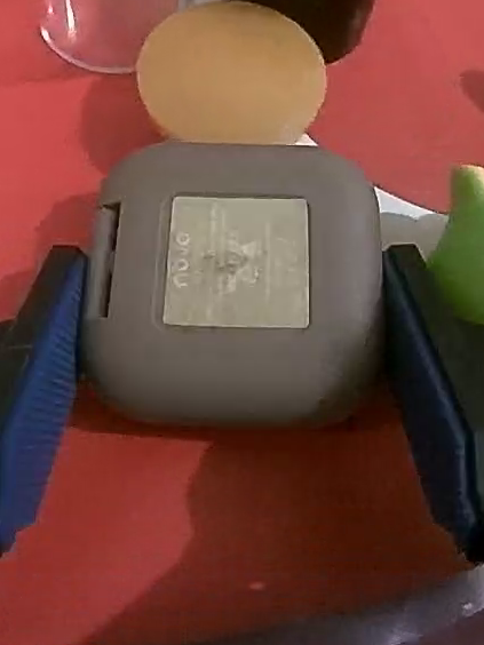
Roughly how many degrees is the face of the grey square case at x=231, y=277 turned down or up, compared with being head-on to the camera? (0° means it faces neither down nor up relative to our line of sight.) 21 deg up.
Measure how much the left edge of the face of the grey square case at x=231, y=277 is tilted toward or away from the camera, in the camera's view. 3 deg toward.
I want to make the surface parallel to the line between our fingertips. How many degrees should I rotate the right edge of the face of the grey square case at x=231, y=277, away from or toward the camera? Turn it 2 deg toward the camera.
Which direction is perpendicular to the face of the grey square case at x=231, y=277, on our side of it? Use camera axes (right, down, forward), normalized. (0.06, -0.30, -0.95)
